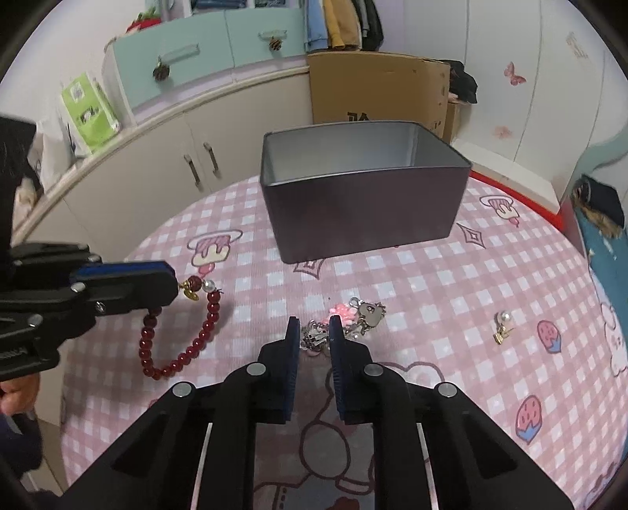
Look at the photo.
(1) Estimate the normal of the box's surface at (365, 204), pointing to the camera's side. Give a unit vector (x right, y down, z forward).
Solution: [0.15, 0.73, -0.67]
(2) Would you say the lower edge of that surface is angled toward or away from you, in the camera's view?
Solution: Away
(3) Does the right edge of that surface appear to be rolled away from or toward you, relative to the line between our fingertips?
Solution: Away
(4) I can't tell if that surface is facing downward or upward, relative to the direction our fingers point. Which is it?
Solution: Down
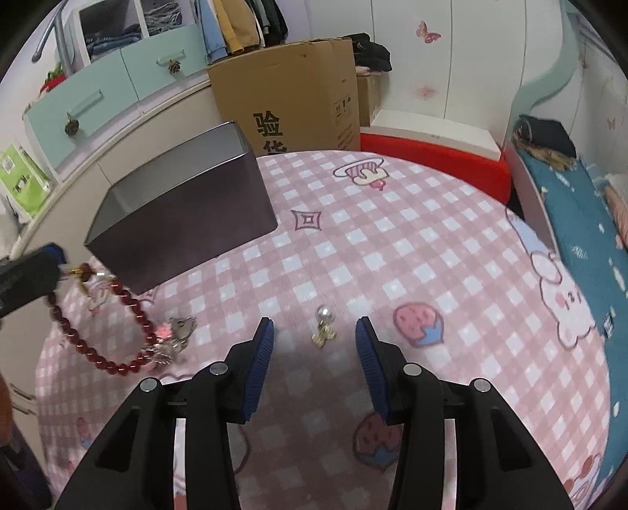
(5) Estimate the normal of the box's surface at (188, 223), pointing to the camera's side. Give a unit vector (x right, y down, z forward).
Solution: [0.40, 0.67, -0.62]
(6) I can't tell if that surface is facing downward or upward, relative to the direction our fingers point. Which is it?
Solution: Down
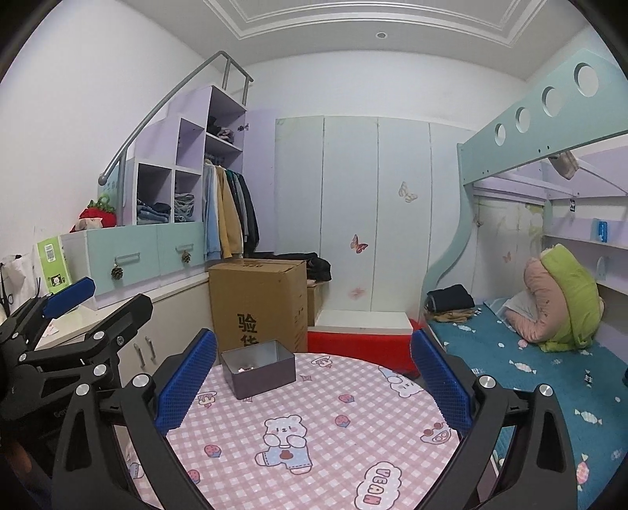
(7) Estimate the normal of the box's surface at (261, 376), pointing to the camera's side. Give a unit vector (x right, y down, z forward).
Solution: [0.58, 0.07, -0.81]
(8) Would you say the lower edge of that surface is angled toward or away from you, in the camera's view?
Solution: Away
